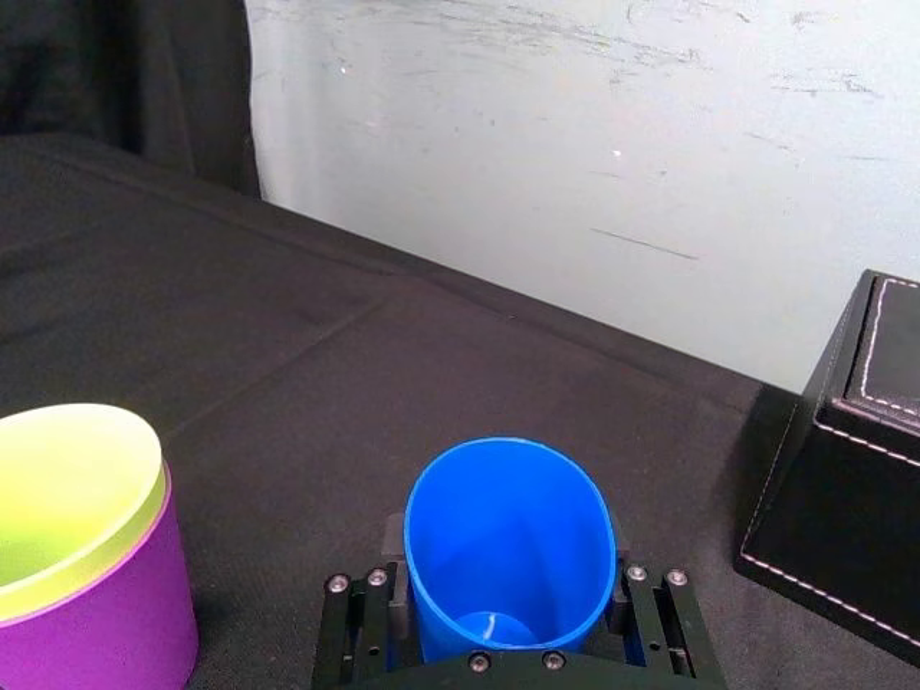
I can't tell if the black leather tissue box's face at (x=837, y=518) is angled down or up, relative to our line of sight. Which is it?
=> Down.
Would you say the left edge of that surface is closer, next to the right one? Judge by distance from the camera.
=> Nope.
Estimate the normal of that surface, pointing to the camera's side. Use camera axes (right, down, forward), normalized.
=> (-0.58, 0.45, -0.68)
